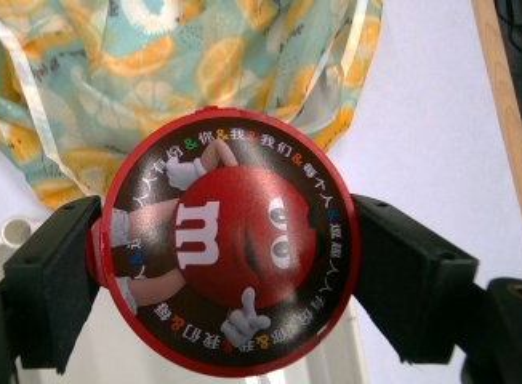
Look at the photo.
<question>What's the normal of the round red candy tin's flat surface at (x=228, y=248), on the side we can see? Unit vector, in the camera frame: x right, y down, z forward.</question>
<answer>(0.27, -0.05, -0.96)</answer>
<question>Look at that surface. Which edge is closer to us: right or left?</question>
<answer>Left</answer>
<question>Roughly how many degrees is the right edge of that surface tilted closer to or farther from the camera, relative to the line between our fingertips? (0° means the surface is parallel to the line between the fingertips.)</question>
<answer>4° farther</answer>
